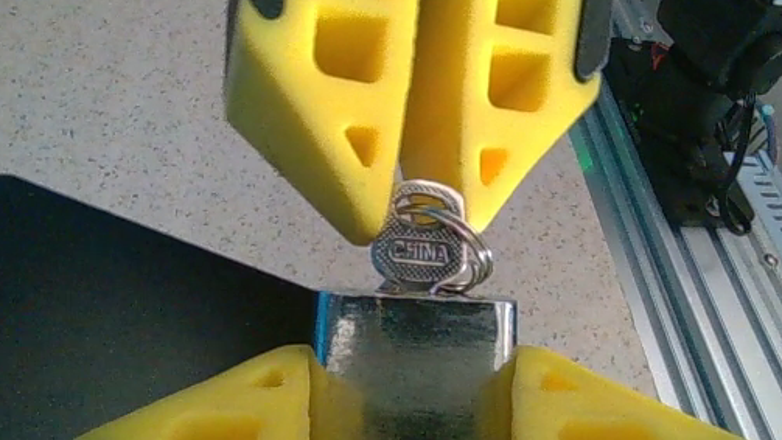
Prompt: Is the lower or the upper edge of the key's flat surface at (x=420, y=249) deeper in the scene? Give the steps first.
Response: Normal (right, down, forward): (-0.11, -0.23, -0.97)
Result: upper

